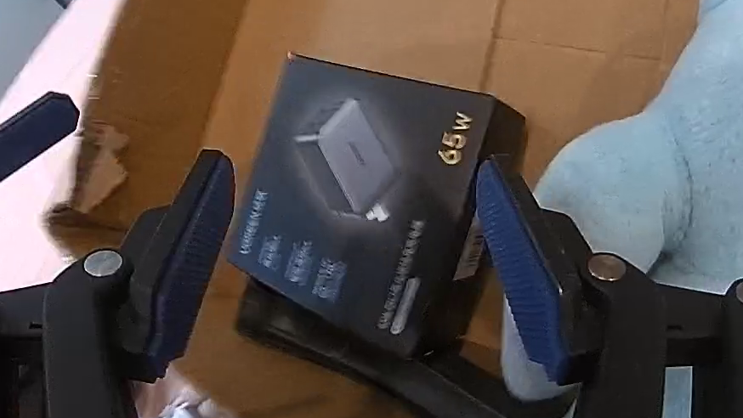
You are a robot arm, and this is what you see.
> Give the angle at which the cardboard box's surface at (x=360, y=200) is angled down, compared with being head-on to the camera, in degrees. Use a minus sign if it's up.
-6
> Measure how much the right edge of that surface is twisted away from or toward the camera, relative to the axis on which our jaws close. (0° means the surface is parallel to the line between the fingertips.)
Toward the camera by 32°
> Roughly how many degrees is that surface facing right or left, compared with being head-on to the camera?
Left by 30°
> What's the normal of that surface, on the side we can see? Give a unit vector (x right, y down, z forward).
[-0.48, -0.07, -0.87]
